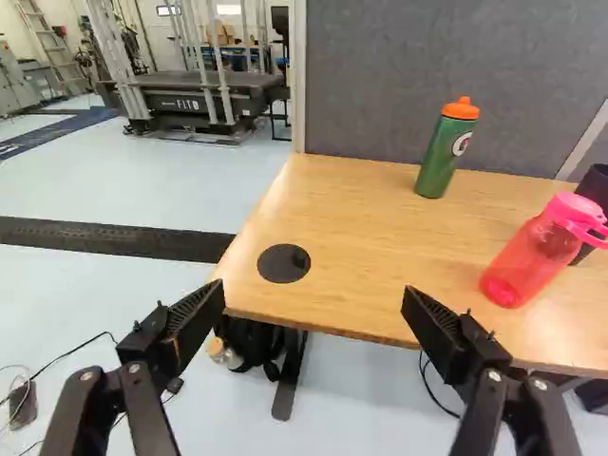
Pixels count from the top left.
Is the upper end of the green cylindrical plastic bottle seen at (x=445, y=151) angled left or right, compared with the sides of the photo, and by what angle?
Right by 21°.

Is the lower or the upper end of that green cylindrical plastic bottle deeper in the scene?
The lower end.

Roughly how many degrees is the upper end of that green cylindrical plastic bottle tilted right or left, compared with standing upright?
Left by 1°.

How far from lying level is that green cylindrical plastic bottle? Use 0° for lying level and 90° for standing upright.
89°.

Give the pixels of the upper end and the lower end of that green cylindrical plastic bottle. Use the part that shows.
(x=466, y=97) and (x=427, y=197)

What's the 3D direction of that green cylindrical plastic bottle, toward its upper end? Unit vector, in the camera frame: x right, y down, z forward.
x=0.00, y=-0.78, z=-0.62

